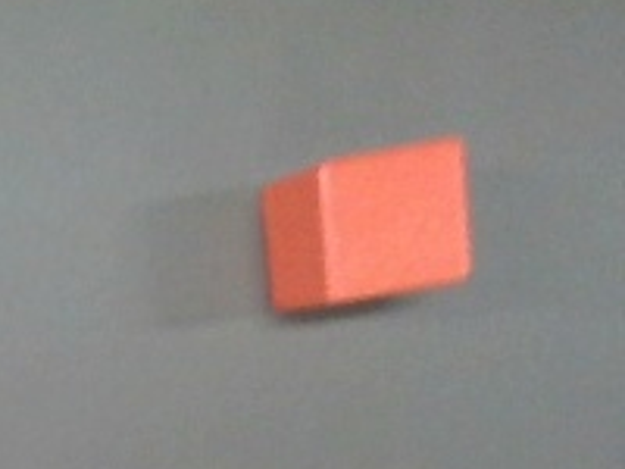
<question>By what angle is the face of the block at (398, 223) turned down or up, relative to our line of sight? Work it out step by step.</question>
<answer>Normal (right, down, forward): (0.39, -0.08, -0.92)
Result: up by 5 deg</answer>
